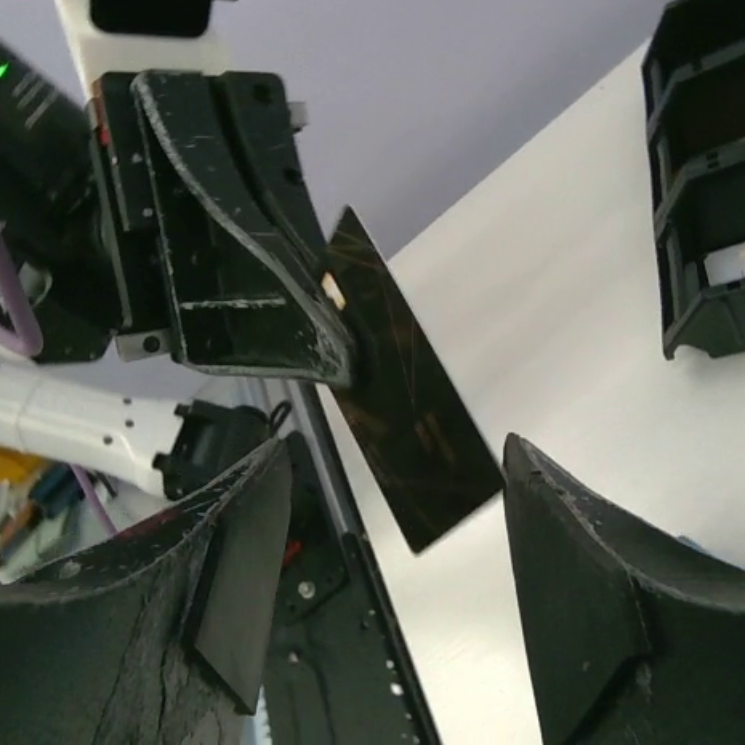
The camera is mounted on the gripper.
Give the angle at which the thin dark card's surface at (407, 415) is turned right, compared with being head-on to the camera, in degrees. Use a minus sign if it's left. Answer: -42
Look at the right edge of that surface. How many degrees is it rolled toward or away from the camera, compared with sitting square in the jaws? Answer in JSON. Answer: {"direction": "toward", "degrees": 42}
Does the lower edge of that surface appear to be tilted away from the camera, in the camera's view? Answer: Yes.
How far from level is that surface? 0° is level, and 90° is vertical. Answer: 41°.
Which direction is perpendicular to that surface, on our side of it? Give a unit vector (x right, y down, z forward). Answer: (-0.70, 0.13, -0.70)
